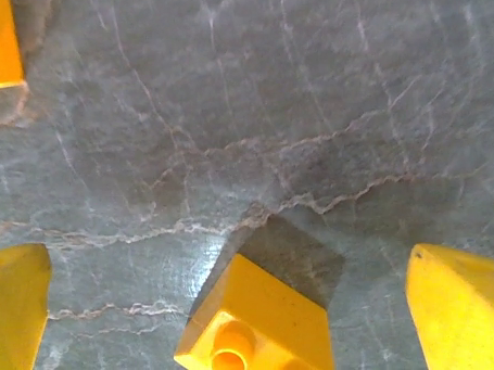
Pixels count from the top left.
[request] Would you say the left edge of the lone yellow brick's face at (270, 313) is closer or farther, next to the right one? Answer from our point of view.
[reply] Closer.
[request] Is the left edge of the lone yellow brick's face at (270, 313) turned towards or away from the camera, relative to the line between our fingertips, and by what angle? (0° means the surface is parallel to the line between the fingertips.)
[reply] 28 deg towards the camera.
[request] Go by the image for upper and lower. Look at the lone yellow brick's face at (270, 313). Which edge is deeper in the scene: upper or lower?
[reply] The upper edge.
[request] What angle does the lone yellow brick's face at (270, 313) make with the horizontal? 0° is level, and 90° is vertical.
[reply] 83 deg.
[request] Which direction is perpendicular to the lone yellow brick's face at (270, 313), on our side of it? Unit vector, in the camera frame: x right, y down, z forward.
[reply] [0.48, -0.77, -0.42]
